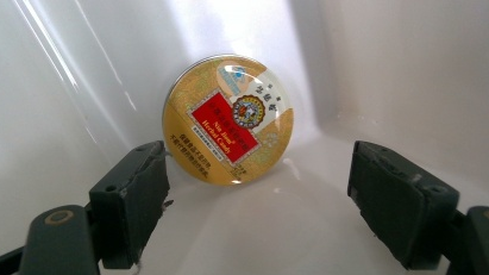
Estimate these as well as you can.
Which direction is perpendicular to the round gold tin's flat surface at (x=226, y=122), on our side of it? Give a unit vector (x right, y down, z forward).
(0.21, 0.29, -0.93)
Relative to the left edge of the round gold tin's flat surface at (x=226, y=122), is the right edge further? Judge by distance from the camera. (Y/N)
Y
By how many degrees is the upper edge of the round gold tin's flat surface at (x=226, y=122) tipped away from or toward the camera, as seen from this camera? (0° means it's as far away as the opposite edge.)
toward the camera by 14 degrees
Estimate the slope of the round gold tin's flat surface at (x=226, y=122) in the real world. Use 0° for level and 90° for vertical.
0 degrees
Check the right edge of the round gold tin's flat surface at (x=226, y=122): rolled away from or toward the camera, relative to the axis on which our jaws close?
away from the camera
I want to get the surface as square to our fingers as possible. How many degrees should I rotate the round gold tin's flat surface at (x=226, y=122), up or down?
turn it up by 1 degree
